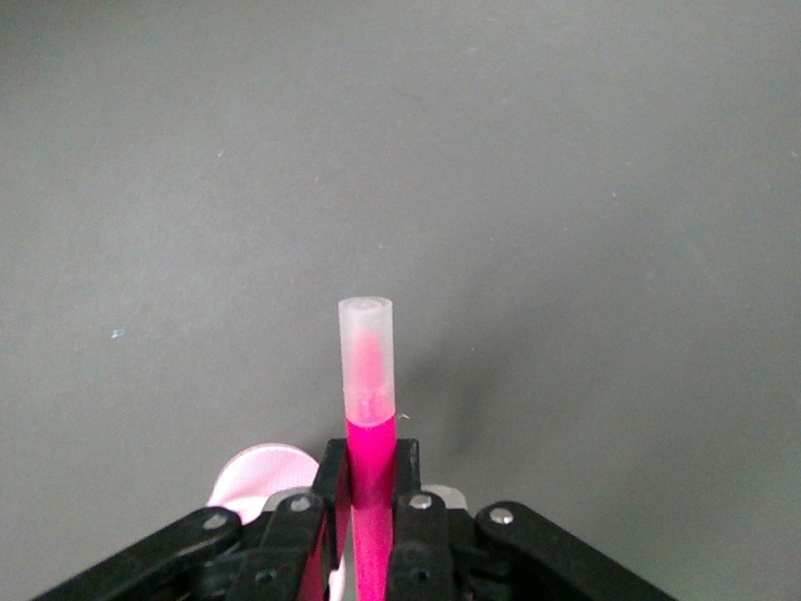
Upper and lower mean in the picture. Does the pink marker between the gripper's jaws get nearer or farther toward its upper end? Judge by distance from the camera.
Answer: nearer
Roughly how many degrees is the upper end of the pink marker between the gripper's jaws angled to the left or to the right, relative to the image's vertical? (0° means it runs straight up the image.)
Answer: left by 1°
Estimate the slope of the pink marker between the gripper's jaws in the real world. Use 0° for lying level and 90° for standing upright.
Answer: 12°
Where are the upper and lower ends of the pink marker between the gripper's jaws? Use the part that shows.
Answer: <368, 297> and <375, 600>
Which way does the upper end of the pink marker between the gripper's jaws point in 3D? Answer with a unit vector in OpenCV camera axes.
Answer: x=-0.01, y=-0.98, z=-0.22
